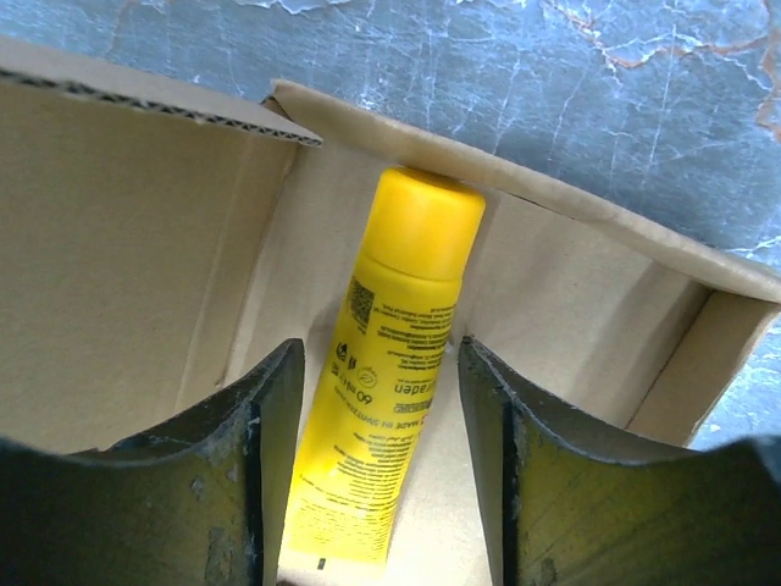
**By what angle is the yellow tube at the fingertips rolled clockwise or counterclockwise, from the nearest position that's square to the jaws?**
18° clockwise

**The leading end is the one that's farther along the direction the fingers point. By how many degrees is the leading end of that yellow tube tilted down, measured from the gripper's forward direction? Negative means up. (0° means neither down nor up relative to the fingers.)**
-58

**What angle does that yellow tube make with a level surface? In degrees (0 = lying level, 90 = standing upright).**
0°

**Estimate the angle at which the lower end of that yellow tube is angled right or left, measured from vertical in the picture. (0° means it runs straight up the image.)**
16° left

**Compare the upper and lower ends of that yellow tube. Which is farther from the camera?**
the lower end

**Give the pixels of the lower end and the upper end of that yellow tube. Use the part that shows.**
[321, 570] and [436, 176]

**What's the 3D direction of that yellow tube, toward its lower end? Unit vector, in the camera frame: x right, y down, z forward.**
[-0.26, 0.92, 0.31]

